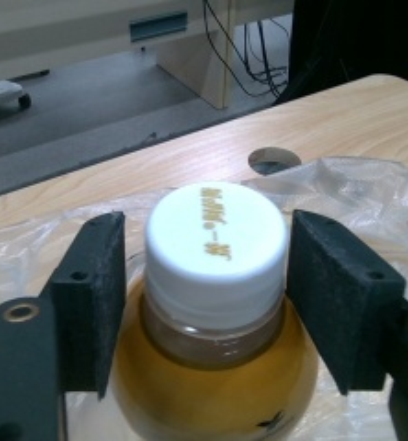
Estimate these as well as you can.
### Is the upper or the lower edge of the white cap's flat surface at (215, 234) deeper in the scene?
upper

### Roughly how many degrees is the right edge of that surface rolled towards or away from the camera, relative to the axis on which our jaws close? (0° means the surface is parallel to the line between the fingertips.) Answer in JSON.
{"direction": "away", "degrees": 1}

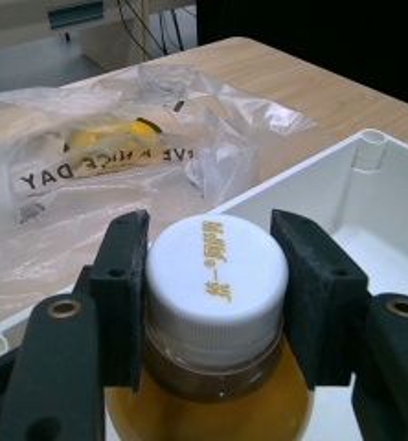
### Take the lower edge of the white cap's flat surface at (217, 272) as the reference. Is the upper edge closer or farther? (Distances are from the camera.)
farther

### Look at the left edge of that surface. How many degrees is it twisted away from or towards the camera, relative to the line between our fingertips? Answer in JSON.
{"direction": "away", "degrees": 1}

